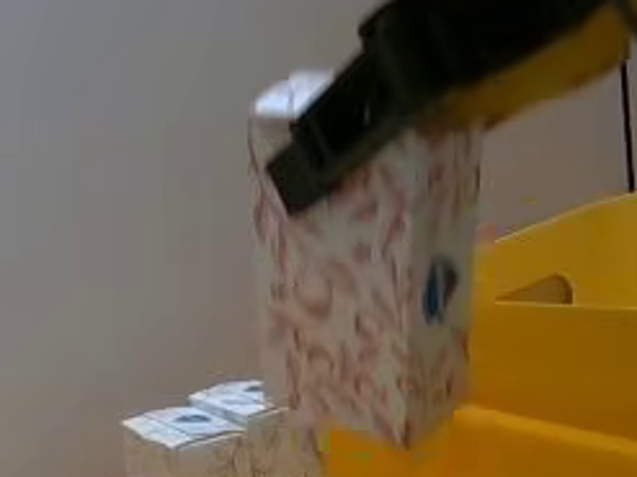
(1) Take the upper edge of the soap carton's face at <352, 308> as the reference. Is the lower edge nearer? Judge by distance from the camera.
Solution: Nope
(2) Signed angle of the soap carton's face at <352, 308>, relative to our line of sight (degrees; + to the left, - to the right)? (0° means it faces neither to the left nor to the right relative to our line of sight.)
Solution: 43
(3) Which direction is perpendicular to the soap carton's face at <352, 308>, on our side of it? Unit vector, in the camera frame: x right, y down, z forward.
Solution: (-0.67, 0.27, -0.69)
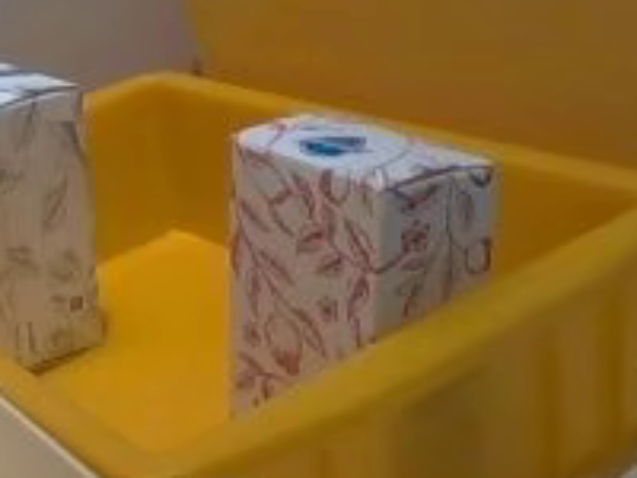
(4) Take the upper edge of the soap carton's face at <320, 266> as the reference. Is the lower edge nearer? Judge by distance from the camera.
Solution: Nope
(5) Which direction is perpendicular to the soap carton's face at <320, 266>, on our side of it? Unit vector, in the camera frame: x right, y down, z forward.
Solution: (-0.79, 0.25, -0.57)
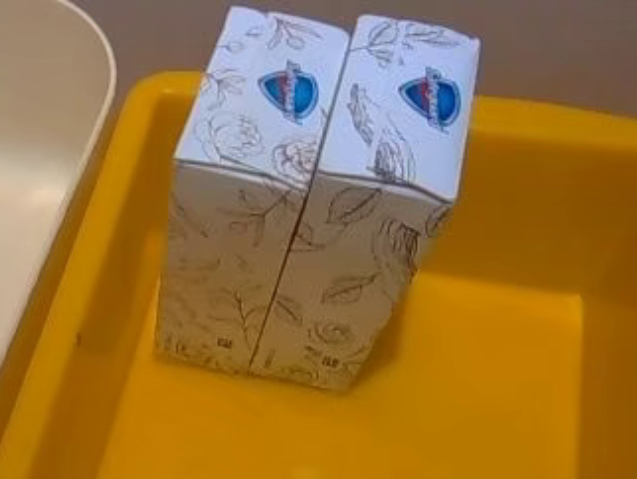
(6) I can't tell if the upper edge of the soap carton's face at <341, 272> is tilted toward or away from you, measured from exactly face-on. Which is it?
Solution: Toward
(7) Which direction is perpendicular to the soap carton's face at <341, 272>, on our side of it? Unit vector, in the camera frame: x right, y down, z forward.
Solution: (-0.14, 0.73, -0.67)
